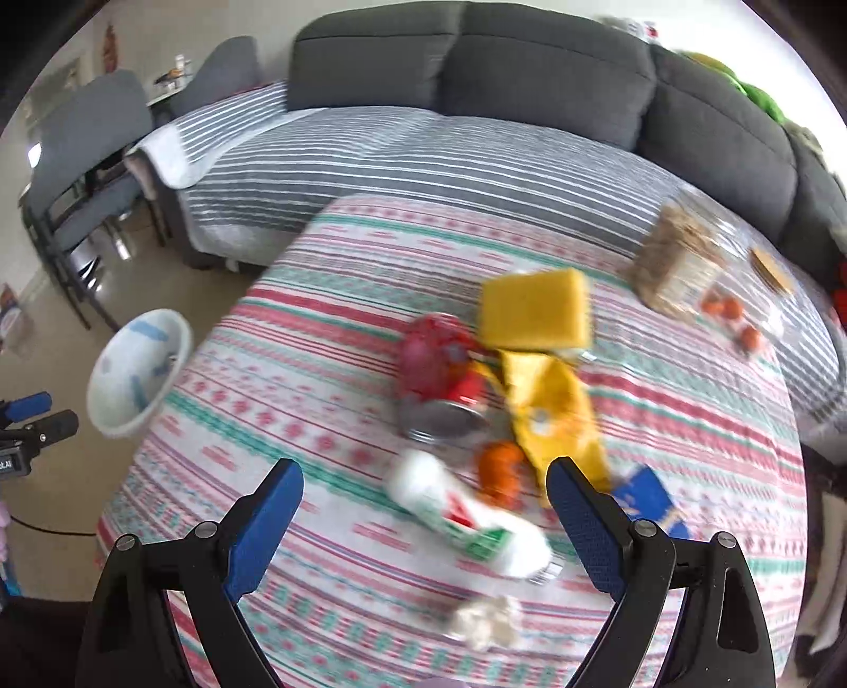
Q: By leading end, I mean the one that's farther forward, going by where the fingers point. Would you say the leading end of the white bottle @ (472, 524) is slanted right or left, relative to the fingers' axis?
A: Left
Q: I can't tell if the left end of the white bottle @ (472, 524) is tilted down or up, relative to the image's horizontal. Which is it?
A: Up
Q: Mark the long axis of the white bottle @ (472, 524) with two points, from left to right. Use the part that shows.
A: (390, 467) and (557, 575)
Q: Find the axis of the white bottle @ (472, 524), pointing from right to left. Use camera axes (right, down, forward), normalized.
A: [-0.80, -0.47, 0.37]
